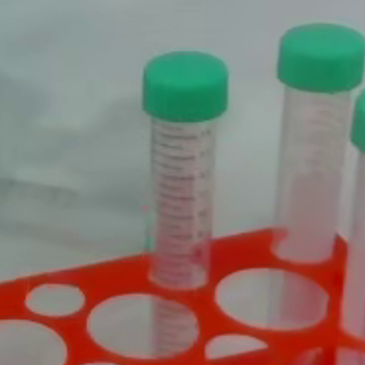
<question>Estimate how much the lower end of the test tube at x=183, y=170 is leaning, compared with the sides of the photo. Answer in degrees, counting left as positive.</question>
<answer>3</answer>
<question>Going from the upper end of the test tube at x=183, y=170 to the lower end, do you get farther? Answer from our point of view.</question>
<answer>Yes</answer>
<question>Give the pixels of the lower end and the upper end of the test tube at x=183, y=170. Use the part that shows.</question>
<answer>x=176, y=289 and x=190, y=52</answer>
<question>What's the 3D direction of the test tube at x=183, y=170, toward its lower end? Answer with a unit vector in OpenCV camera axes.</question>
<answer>(-0.05, 0.79, 0.61)</answer>
